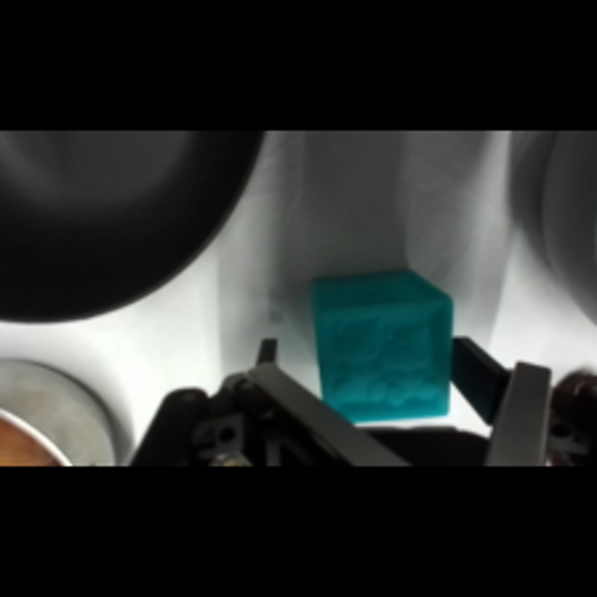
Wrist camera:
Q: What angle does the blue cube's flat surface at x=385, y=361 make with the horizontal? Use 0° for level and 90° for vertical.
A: 3 degrees
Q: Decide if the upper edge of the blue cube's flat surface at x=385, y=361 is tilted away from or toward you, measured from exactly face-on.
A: toward
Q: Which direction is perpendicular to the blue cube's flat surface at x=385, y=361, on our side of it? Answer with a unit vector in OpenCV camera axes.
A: [-0.01, 0.24, -0.97]
